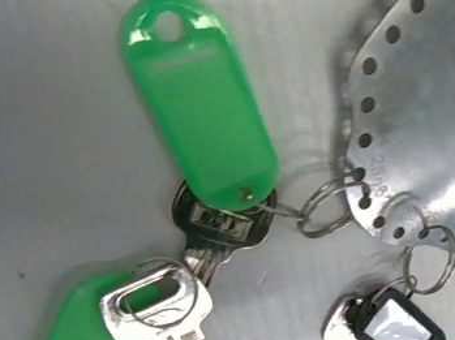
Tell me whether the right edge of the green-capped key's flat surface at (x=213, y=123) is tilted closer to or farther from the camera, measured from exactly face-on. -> farther
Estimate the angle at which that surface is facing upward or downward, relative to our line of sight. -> down by 13 degrees
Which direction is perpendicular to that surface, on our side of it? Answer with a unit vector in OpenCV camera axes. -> (0.29, 0.28, -0.92)
